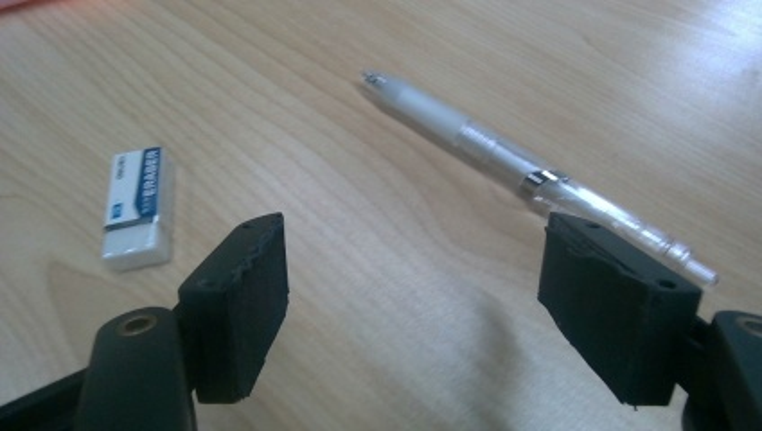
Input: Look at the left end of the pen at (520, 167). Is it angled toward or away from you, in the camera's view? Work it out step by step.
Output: Ends: left (362, 76); right (716, 281)
Axis, right to left (right, down, forward): (-0.77, -0.55, 0.33)
Result: away
